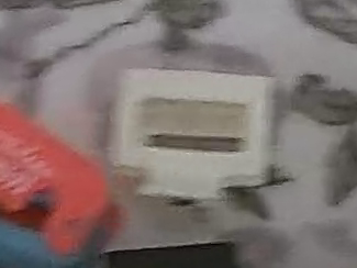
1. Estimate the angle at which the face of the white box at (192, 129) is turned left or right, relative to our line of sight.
11 degrees left
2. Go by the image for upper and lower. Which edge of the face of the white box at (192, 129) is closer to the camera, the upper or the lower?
the lower edge
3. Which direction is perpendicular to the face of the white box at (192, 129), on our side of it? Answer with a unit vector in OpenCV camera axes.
[-0.20, -0.20, -0.96]
